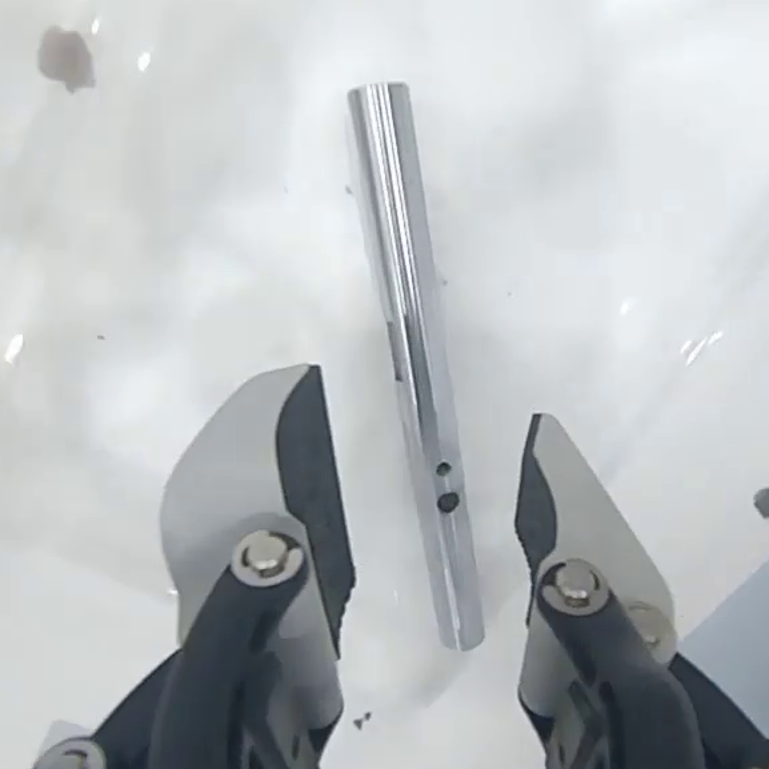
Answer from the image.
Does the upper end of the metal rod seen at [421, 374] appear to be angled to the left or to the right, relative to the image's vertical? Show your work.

Ends: upper [374, 83]; lower [464, 650]
Result: To the left.

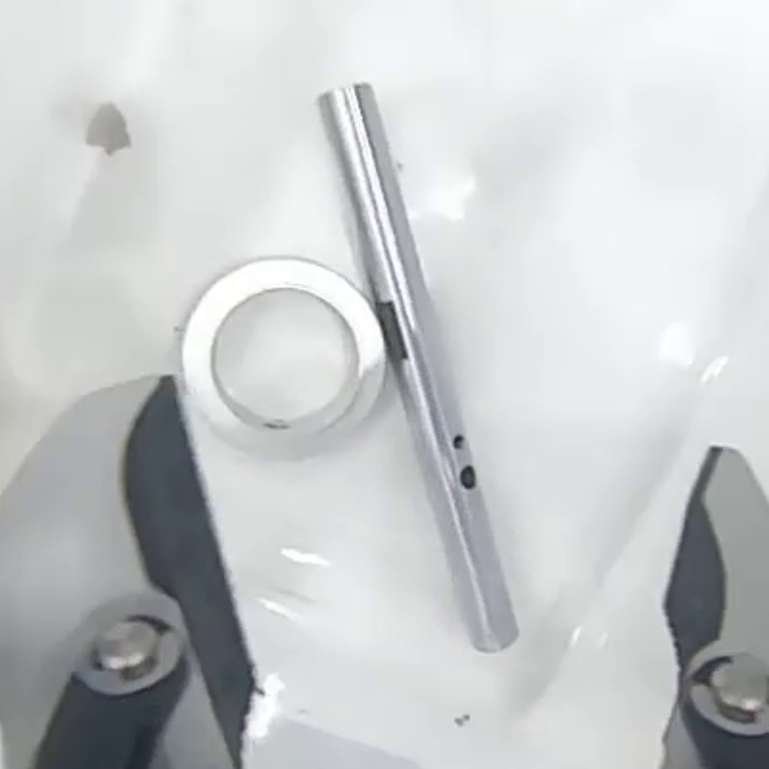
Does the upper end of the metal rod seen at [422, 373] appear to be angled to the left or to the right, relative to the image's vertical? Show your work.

Ends: upper [342, 87]; lower [499, 649]
Result: To the left.

